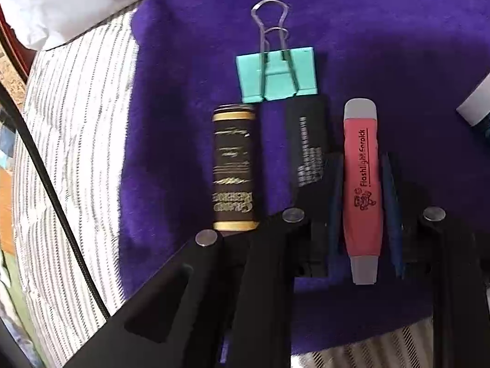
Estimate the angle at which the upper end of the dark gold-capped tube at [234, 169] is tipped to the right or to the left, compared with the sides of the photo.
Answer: To the right by 1°.
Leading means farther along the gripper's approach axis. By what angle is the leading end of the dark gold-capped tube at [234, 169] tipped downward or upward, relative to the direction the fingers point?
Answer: Upward by 46°.
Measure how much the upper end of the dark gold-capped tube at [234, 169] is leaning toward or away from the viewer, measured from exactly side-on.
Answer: Away from the viewer by 14°.
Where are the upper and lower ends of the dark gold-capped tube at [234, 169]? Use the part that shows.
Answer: [238, 103] and [235, 235]
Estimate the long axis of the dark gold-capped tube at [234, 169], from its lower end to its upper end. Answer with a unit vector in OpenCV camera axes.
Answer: x=0.03, y=-0.98, z=0.18
